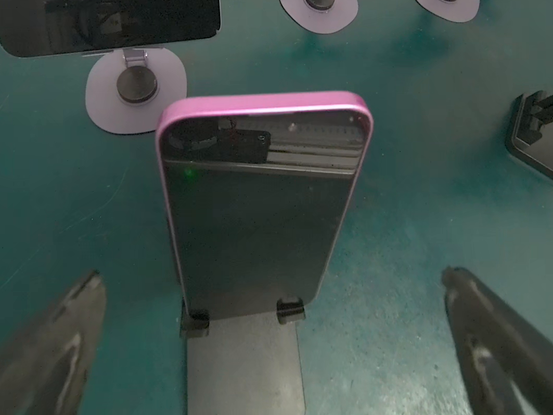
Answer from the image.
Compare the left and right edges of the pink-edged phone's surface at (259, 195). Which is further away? Right
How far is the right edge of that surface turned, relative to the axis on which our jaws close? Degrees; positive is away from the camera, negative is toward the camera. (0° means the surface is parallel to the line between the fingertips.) 8
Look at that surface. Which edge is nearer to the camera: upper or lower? Upper
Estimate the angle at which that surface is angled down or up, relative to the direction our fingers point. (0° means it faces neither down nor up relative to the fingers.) Down by 13°
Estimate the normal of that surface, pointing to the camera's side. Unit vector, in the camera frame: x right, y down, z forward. (0.15, 0.83, -0.54)
